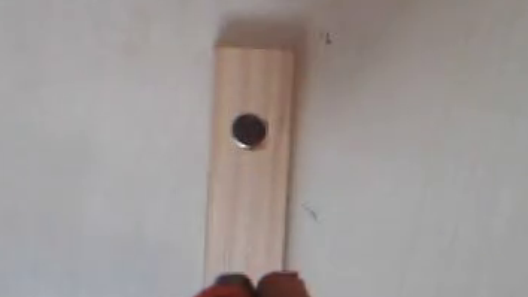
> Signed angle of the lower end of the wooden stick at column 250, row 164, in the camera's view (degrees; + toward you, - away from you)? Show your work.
Ends: lower column 243, row 284; upper column 256, row 47
Axis, upper to lower (right, down, forward): [-0.05, 0.98, 0.17]
Result: -12
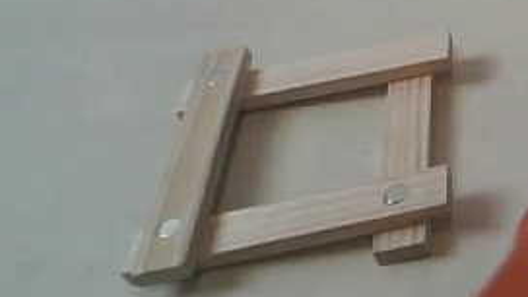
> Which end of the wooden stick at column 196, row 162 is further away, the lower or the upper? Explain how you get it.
Ends: upper column 230, row 44; lower column 159, row 288
Axis, lower to upper (right, down, forward): [0.12, -0.70, 0.70]
Result: The upper end
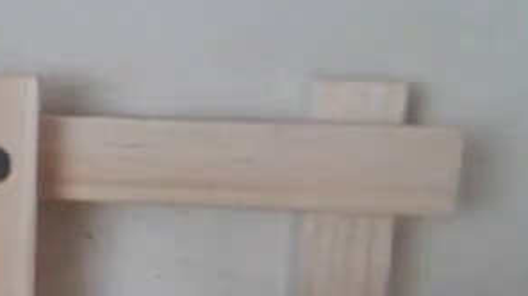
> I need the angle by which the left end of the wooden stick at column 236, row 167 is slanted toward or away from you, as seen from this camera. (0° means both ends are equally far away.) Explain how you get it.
Ends: left column 39, row 159; right column 459, row 175
Axis, right to left (right, down, forward): [-0.97, -0.05, -0.24]
Result: Toward me by 13°
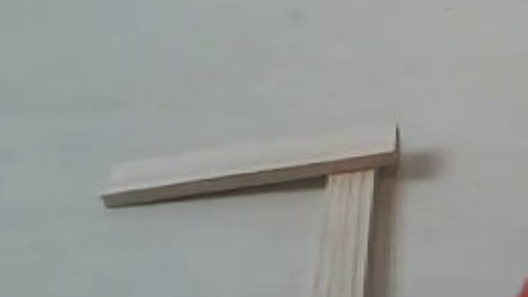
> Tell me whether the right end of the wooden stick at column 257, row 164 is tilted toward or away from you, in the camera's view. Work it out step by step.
Ends: right column 398, row 142; left column 101, row 189
Axis, left to right (right, down, forward): [0.94, -0.14, -0.32]
Result: Toward me
